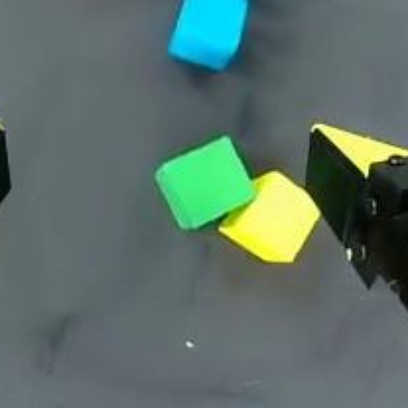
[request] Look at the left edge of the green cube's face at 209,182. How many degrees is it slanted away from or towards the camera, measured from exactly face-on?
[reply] towards by 13°
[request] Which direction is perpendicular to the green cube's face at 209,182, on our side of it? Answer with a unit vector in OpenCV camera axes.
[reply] x=0.22, y=-0.07, z=-0.97
